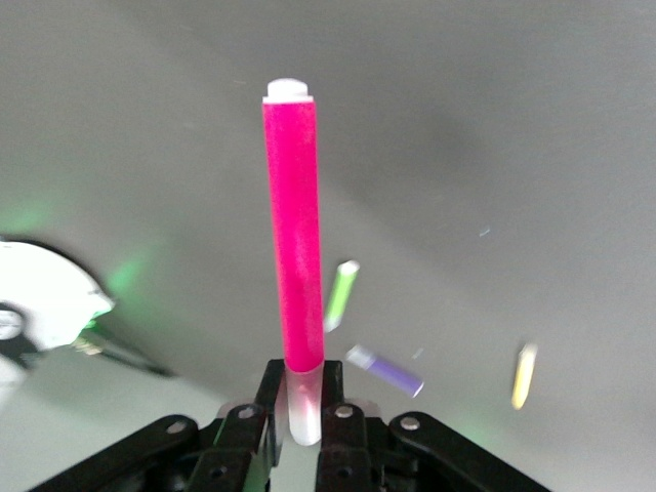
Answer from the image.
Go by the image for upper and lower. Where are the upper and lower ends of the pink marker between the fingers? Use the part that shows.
column 289, row 79 and column 308, row 445
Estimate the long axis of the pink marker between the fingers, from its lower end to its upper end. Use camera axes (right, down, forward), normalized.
(-0.02, -0.93, -0.36)
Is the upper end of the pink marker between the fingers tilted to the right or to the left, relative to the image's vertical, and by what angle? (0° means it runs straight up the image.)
3 degrees left
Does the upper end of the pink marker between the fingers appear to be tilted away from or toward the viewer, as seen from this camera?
toward
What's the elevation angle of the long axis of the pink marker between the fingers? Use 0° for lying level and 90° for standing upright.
25 degrees
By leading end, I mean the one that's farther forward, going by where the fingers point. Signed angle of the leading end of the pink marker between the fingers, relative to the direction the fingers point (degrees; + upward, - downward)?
-73
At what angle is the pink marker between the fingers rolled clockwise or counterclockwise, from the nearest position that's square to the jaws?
0 degrees
